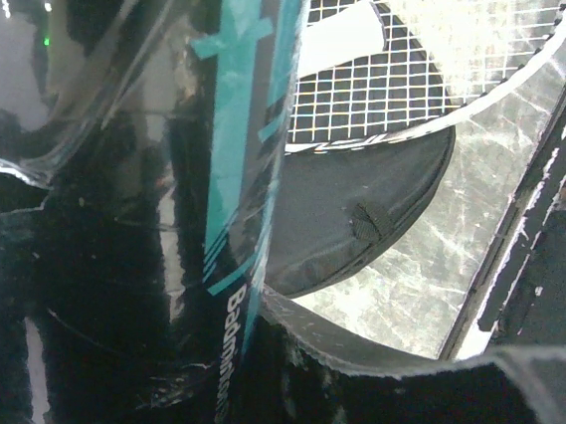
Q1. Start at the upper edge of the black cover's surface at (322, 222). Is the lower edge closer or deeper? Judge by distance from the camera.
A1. closer

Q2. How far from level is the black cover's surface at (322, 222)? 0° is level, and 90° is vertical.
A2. 4°

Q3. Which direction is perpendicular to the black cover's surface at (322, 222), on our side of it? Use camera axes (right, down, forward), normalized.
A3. x=-0.10, y=-0.19, z=-0.98

